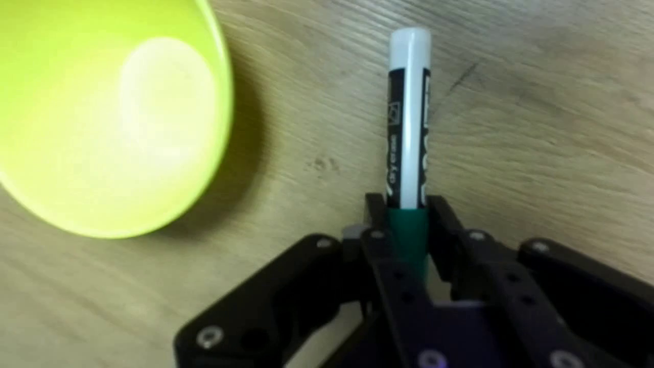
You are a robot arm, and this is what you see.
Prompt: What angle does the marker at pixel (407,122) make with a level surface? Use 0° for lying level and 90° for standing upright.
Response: 10°.

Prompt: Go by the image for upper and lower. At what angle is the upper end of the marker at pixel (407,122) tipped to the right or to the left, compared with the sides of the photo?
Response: To the right by 2°.

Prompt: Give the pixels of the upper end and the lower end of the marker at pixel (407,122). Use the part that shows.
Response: (411,28) and (404,208)

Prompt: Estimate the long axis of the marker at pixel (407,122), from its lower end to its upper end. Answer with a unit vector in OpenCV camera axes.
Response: (0.04, -1.00, -0.01)

